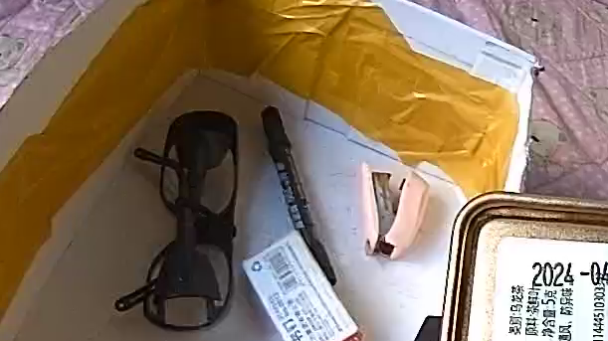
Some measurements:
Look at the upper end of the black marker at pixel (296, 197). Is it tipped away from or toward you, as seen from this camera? Away
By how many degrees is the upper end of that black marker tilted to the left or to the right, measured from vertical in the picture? Left by 20 degrees
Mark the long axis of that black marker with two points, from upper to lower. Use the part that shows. (265, 106) and (330, 286)
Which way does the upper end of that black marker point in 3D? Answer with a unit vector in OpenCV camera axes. (-0.29, -0.75, 0.59)
